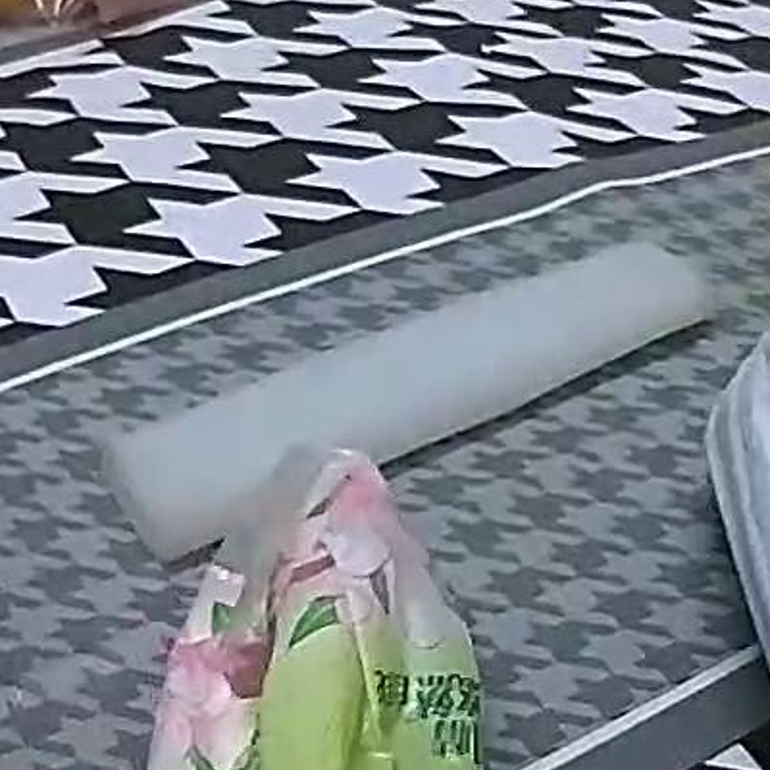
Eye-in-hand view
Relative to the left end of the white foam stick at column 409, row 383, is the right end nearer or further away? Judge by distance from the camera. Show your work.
Ends: right column 707, row 273; left column 113, row 498
Axis, left to right (right, down, forward): x=0.84, y=-0.32, z=0.43
Result: Further away
